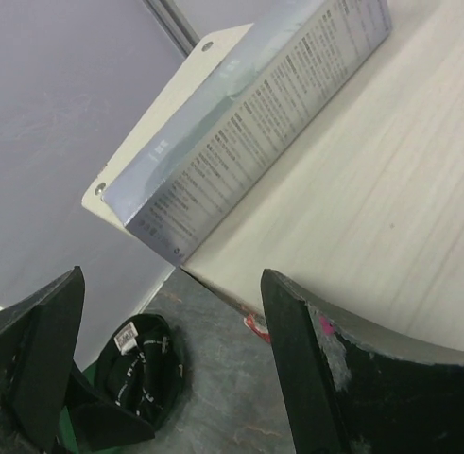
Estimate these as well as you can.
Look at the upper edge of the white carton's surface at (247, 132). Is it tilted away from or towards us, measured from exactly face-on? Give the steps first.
Normal (right, down, forward): [0.56, 0.44, -0.70]
Result: Towards

